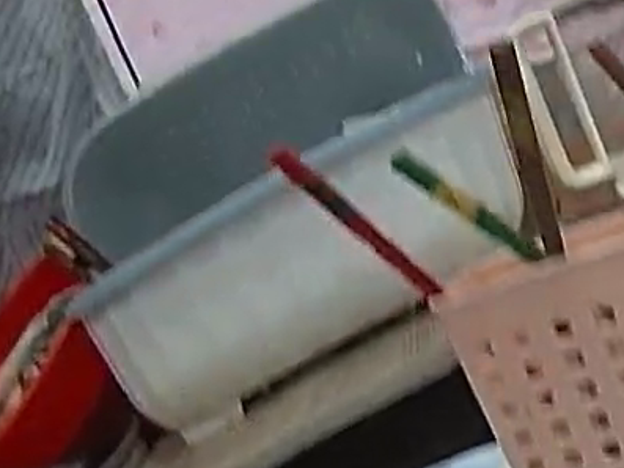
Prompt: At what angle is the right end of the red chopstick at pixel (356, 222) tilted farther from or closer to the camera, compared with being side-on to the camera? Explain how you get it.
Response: Ends: right (439, 295); left (273, 150)
Axis, left to right (right, down, forward): (0.76, 0.65, 0.07)
Result: 5° farther from the camera

